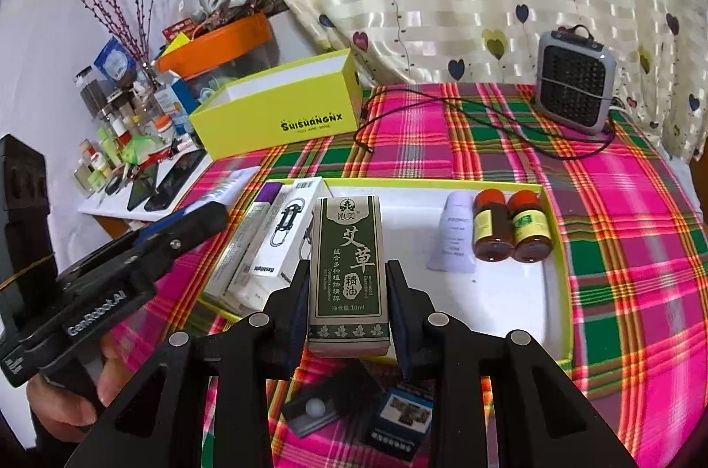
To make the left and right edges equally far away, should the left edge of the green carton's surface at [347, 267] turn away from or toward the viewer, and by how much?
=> Turn it 7° toward the viewer
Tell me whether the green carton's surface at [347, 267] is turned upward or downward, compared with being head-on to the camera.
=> Up
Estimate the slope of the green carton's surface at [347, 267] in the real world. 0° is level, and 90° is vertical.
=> 12°
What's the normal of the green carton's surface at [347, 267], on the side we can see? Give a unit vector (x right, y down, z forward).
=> x=-0.10, y=-0.49, z=-0.87
